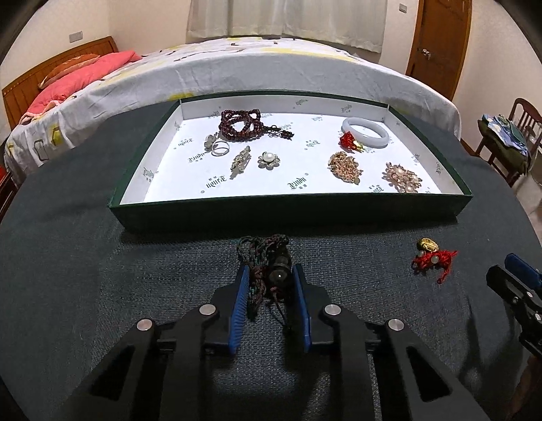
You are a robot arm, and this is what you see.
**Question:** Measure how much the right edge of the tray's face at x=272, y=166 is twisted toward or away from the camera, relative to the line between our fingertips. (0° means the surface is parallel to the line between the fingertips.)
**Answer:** away from the camera by 1°

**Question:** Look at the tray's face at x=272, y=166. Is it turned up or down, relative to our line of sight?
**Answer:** up

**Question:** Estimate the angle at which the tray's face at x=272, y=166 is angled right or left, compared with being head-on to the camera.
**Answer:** right by 3°

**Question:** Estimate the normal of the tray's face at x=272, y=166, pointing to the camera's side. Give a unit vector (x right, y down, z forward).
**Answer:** (0.03, -0.64, -0.77)

